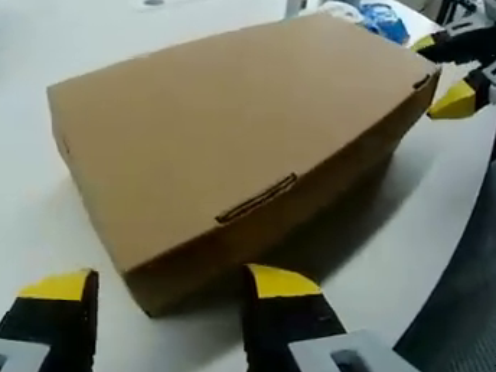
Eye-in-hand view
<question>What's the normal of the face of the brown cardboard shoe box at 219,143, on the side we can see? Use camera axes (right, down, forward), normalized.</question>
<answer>x=0.11, y=-0.61, z=-0.79</answer>
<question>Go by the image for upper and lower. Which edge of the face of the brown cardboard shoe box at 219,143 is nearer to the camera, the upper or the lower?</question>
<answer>Lower.</answer>
